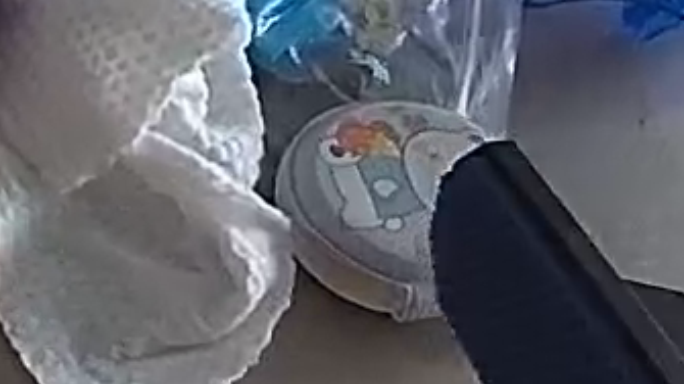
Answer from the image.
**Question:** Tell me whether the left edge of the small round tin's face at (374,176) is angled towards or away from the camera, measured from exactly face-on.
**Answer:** Towards.

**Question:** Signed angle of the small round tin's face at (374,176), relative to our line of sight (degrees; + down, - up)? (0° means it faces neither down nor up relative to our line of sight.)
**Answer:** -45

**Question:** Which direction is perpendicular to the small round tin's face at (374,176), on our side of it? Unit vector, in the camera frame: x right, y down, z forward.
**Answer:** (0.20, -0.68, -0.70)

